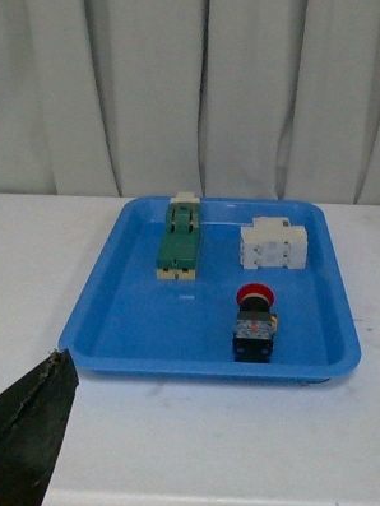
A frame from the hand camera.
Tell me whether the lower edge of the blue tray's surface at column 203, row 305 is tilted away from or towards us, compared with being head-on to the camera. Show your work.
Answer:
Normal (right, down, forward): [-0.02, -0.85, -0.53]
Result: towards
